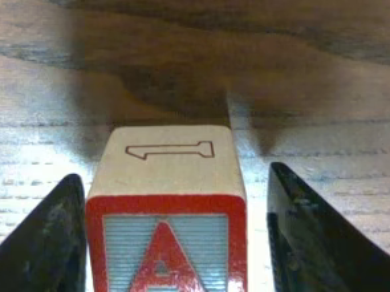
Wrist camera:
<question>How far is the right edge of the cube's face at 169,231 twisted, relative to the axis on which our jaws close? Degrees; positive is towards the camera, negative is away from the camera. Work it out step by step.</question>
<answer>Normal (right, down, forward): [0.01, 0.43, -0.90]
Line between the fingertips: [1.00, 0.00, 0.06]
Result: 2</answer>
